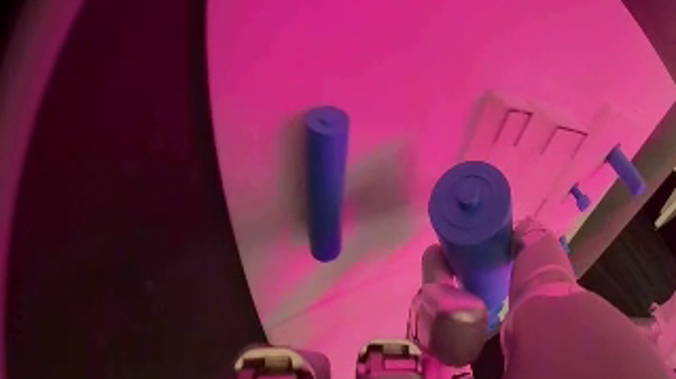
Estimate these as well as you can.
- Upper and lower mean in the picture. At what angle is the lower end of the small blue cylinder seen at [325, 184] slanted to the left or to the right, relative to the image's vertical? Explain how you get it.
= Ends: lower [326, 261]; upper [328, 107]
Result: 1° left
